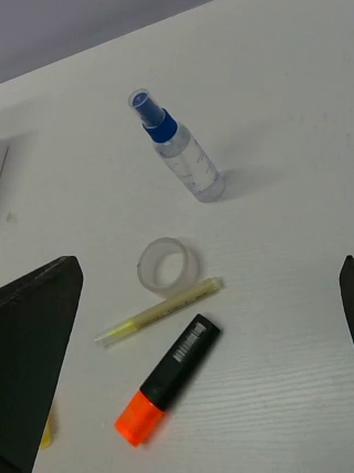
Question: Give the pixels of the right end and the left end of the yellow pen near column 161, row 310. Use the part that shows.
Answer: column 221, row 279 and column 97, row 343

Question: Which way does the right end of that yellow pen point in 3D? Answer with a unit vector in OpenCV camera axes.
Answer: x=0.85, y=-0.46, z=-0.26

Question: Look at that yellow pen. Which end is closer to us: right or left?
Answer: right

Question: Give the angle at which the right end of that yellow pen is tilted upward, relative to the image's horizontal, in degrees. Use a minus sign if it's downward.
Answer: 27

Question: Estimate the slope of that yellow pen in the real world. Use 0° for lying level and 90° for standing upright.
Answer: 1 deg

